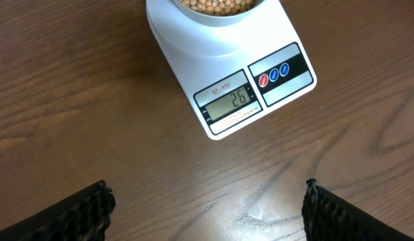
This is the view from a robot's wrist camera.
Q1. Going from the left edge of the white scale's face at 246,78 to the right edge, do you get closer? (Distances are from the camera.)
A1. no

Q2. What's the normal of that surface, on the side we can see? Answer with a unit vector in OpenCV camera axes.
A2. [0.08, 0.05, -1.00]

